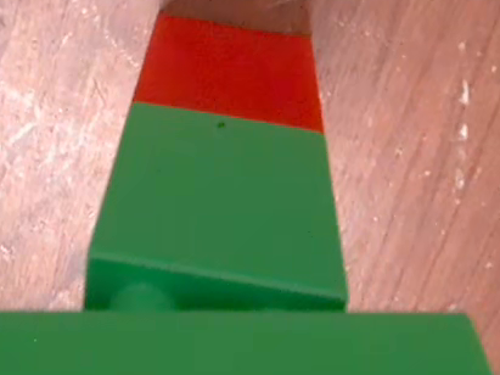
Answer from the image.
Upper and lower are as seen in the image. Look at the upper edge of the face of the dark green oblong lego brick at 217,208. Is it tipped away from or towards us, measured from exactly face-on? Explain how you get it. Normal (right, down, forward): (0.13, -0.85, -0.52)
Result: Away from us
